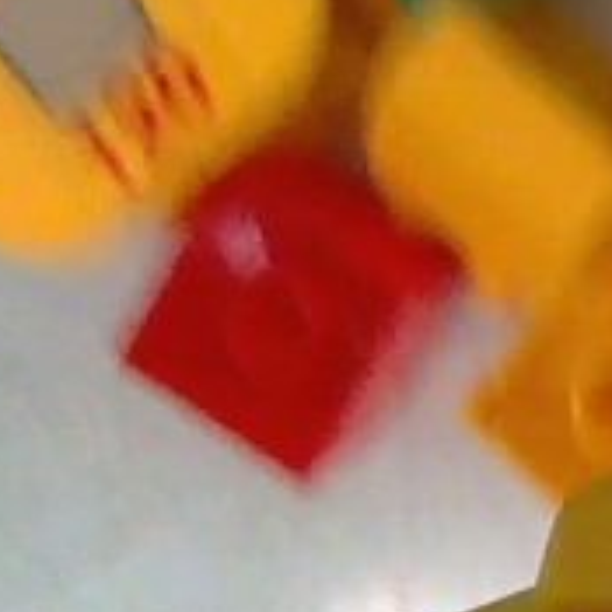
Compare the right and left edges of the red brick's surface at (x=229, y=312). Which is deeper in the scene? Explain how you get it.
Normal (right, down, forward): [-0.42, 0.29, -0.86]
Result: Left
